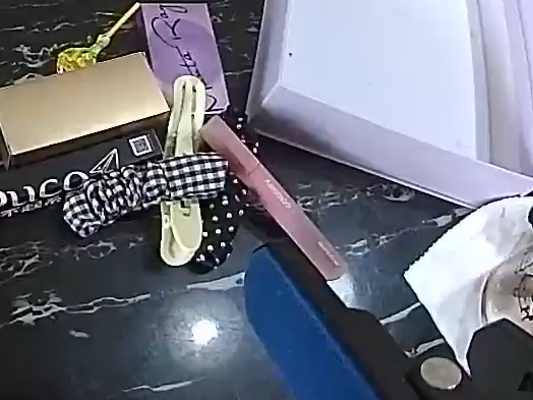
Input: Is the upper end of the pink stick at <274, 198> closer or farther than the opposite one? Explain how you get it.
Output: Ends: upper <205, 121>; lower <341, 276>
Axis, lower to upper (right, down, forward): x=-0.65, y=-0.71, z=-0.26
Result: closer
